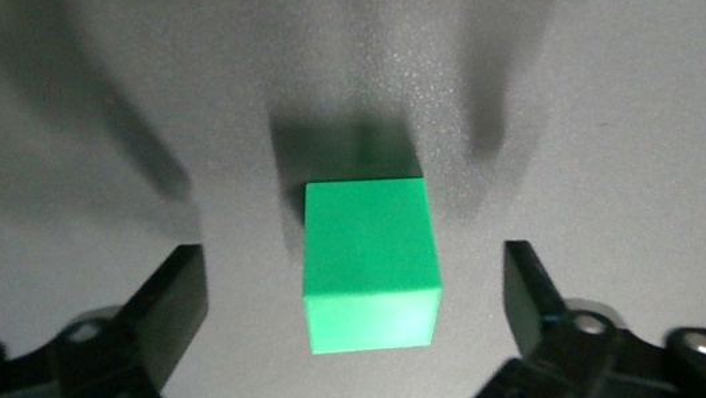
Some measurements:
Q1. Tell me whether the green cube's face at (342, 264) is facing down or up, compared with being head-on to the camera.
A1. up

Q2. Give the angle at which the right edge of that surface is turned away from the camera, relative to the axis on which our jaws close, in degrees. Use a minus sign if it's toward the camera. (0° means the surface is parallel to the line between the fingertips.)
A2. 3

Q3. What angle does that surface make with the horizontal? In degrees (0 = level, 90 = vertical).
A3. 84 degrees

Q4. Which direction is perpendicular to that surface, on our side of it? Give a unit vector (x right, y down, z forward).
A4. [-0.02, -0.50, -0.86]

